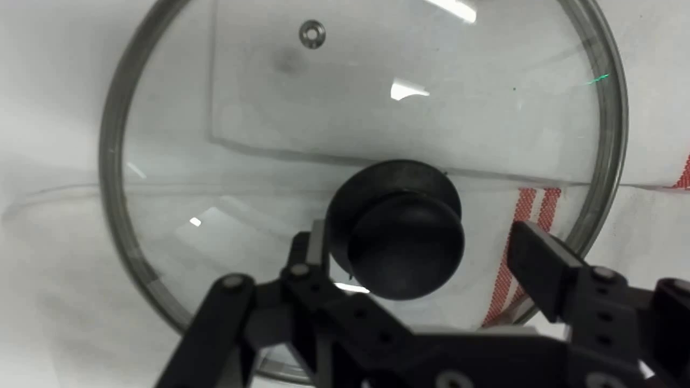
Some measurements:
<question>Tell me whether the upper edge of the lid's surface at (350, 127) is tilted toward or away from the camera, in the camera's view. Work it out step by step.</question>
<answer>Normal (right, down, forward): (0.10, 0.39, -0.92)
Result: toward</answer>
